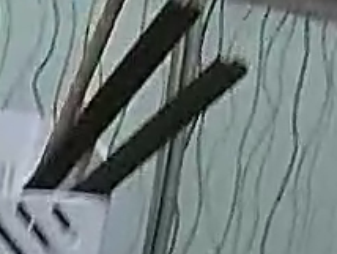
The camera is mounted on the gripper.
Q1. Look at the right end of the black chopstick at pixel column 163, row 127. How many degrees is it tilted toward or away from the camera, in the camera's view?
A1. Toward by 14°.

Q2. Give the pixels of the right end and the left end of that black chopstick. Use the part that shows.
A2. column 241, row 58 and column 84, row 197

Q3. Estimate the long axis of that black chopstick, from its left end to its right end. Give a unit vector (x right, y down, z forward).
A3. x=0.73, y=-0.64, z=-0.24

